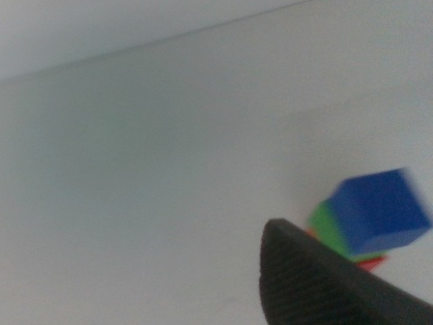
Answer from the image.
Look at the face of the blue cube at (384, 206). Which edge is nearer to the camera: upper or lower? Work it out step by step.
Normal (right, down, forward): (0.04, -0.46, -0.89)
Result: Lower.
